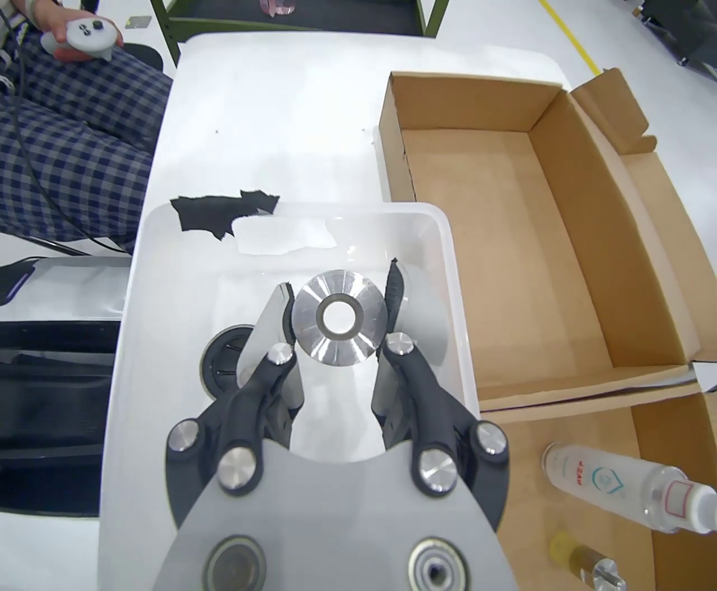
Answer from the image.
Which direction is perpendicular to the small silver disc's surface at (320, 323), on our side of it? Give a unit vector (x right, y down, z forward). (0.11, -0.20, -0.97)
